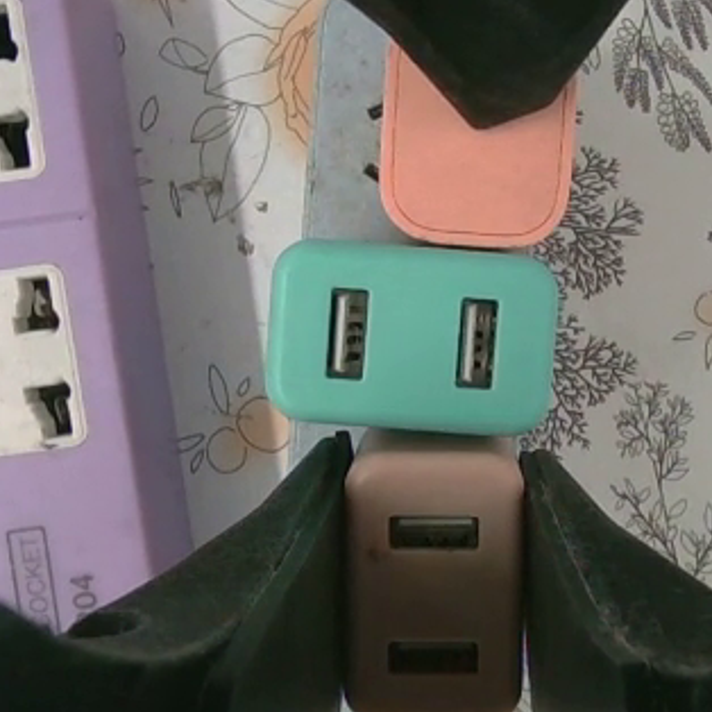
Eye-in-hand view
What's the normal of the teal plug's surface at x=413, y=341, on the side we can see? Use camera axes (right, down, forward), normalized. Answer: x=-0.10, y=0.04, z=-0.99
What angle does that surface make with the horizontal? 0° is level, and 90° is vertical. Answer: 3 degrees
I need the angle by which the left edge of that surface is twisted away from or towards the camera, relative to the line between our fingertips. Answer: 1 degree towards
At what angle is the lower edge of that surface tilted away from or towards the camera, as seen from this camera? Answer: 2 degrees away
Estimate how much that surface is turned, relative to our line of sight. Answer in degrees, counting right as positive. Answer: -2
